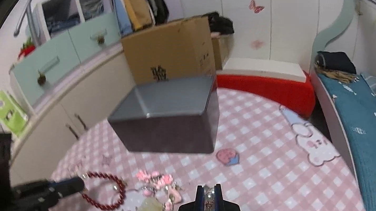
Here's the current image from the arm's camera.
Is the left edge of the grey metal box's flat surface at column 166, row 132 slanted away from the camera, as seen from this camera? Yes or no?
Yes
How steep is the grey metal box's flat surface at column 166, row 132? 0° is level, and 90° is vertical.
90 degrees
